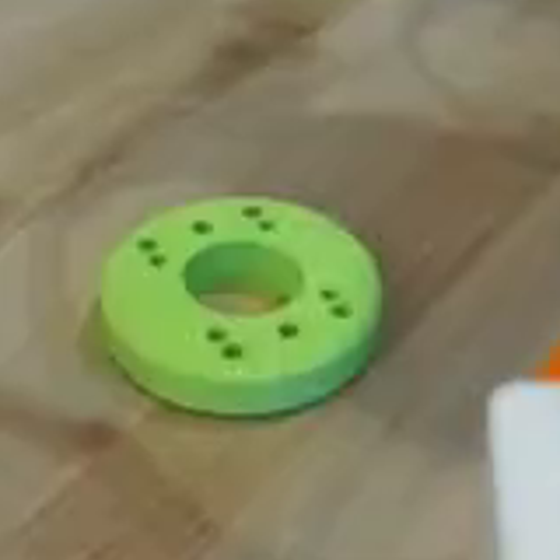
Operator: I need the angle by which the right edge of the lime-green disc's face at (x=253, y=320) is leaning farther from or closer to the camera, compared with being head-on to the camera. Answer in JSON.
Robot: {"direction": "farther", "degrees": 1}
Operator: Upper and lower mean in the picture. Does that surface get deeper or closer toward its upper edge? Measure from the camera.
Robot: deeper
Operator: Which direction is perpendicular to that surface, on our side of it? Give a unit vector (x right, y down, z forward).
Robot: (0.03, -0.74, -0.67)
